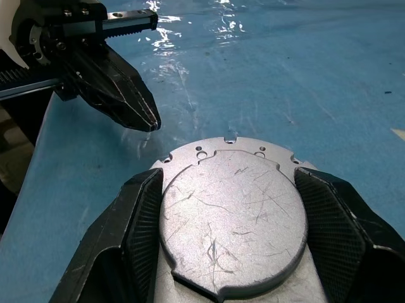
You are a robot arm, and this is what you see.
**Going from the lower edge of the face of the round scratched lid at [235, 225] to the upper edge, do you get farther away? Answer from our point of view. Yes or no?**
yes

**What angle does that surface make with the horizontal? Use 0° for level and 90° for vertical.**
2°

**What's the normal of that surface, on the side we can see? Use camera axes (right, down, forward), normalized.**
[-0.05, -0.72, -0.69]

